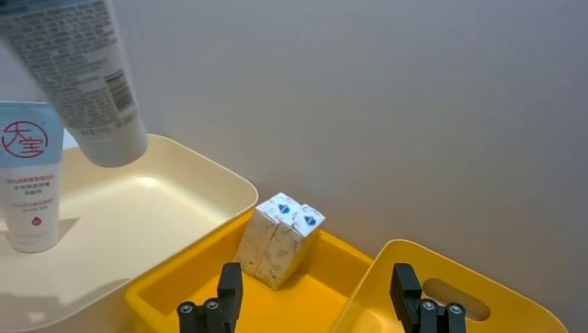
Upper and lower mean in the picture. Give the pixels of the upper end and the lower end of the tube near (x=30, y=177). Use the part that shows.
(x=28, y=101) and (x=32, y=252)
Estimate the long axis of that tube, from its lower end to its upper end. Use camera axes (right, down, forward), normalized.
[0.25, -0.93, -0.28]
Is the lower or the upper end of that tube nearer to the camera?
The upper end
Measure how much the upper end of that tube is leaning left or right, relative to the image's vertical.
Left by 1°
